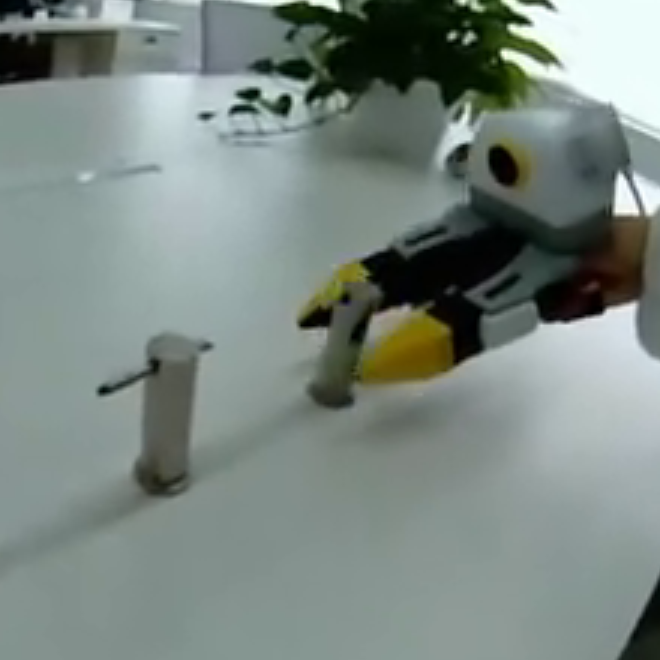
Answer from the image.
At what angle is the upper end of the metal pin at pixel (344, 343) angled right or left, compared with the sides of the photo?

Right by 16°.

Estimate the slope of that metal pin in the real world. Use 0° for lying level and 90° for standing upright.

84°.

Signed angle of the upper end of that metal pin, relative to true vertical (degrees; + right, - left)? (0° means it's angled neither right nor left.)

0

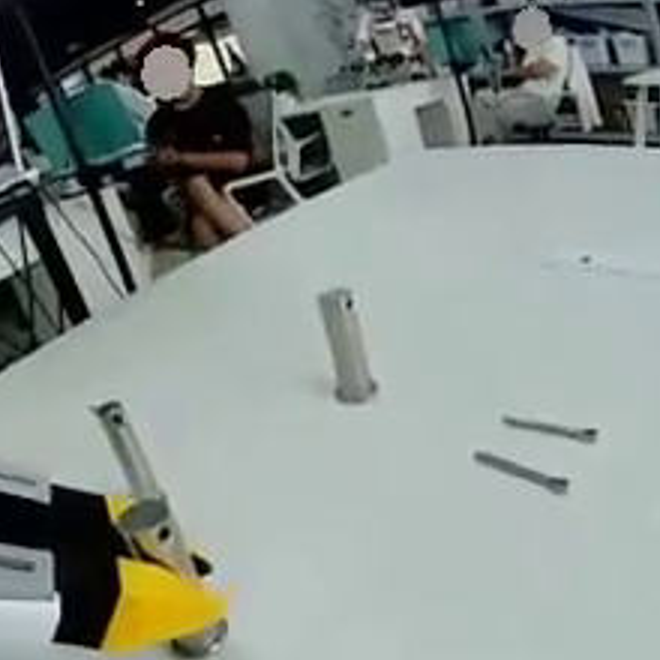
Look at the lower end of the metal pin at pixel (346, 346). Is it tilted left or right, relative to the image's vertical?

Right.

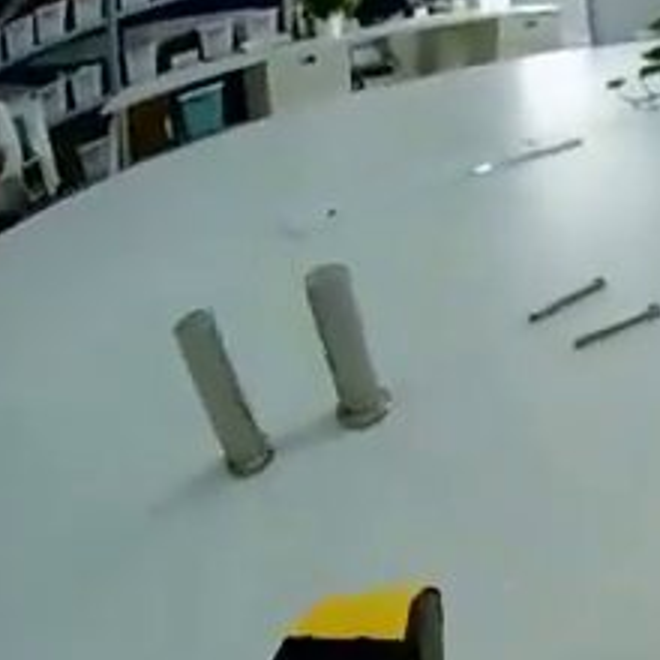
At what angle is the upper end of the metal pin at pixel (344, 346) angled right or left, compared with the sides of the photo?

Left by 17°.

